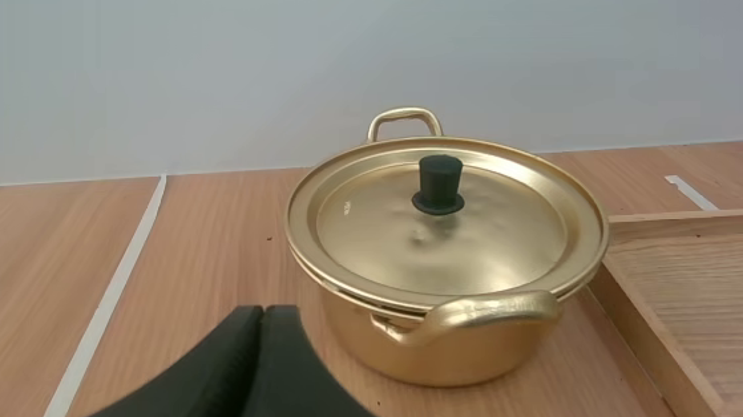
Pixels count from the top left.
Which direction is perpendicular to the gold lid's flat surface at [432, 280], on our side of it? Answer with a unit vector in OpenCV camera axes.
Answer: (-0.01, -0.84, -0.54)
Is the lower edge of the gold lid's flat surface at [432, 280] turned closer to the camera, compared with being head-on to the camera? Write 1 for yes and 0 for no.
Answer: 1
